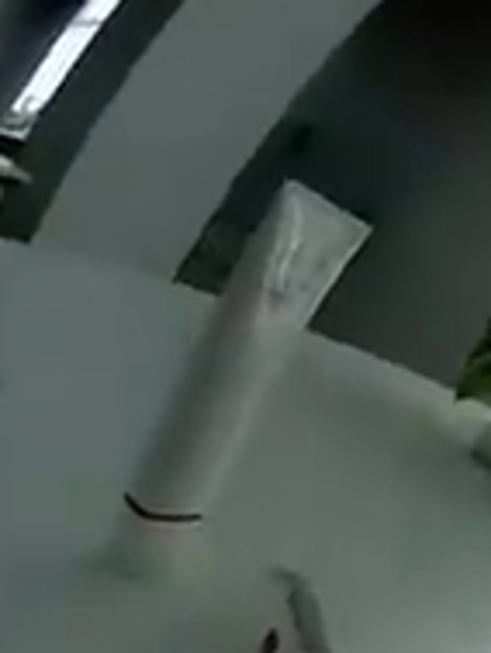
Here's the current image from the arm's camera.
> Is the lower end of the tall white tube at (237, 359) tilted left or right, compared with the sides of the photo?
Left.
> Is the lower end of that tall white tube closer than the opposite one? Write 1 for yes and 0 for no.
0
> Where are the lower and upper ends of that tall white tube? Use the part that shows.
(159, 528) and (333, 199)
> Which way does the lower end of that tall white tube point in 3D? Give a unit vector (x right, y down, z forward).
(-0.44, 0.89, 0.12)
